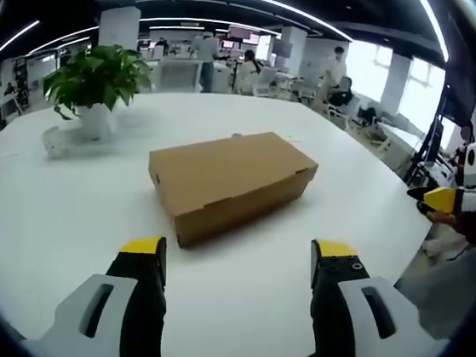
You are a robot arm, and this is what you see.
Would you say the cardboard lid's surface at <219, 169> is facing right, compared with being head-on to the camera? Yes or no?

yes

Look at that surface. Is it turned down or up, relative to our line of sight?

up

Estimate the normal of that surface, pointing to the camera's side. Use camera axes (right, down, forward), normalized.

(0.16, -0.76, -0.63)

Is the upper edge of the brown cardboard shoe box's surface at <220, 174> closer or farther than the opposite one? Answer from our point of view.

farther

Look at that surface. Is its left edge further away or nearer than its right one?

nearer

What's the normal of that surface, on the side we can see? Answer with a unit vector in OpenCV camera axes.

(0.16, -0.76, -0.64)

